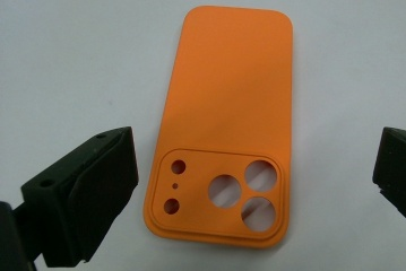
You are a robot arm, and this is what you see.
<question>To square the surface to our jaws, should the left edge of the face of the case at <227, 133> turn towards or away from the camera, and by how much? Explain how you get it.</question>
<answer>Normal (right, down, forward): x=-0.12, y=-0.36, z=-0.92
Line between the fingertips: x=0.99, y=0.00, z=-0.15
Result: Turn it 1° away from the camera</answer>
